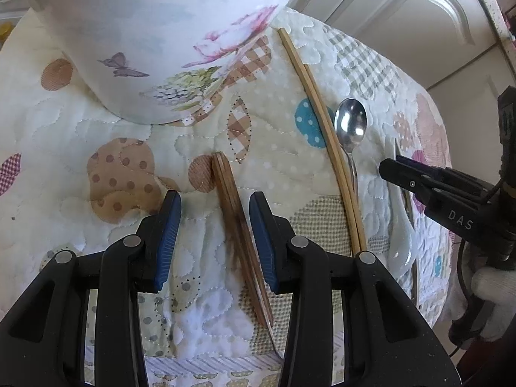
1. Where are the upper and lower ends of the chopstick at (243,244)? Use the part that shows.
(215,152) and (270,334)
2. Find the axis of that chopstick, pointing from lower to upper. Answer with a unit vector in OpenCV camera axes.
[-0.30, -0.95, -0.07]
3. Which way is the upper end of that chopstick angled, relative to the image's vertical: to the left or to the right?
Left
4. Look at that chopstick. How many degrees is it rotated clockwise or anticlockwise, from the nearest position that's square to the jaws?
Anticlockwise by 19 degrees
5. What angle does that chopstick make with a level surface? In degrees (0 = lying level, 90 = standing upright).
2 degrees
